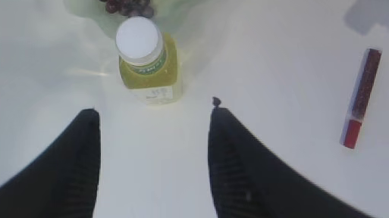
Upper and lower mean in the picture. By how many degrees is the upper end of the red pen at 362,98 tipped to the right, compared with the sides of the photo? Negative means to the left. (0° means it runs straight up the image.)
16

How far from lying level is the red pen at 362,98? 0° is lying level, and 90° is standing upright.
0 degrees.

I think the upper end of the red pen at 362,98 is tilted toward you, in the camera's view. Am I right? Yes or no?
No.

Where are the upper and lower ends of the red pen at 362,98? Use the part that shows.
376,49 and 348,147

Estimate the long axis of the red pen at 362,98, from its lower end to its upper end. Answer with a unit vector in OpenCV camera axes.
x=0.38, y=-0.92, z=0.11

